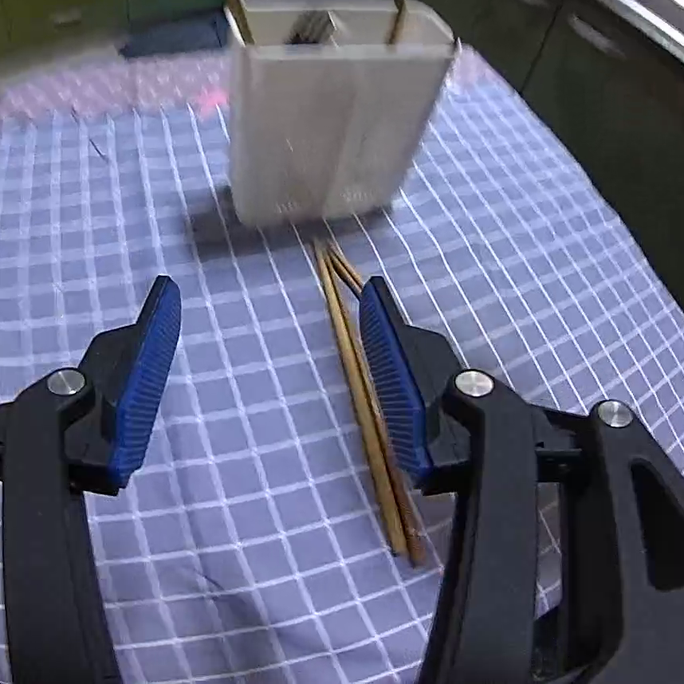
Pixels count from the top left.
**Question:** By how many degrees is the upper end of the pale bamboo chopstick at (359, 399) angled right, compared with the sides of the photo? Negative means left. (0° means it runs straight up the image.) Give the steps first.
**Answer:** Ends: upper (315, 241); lower (401, 555)
Result: -15

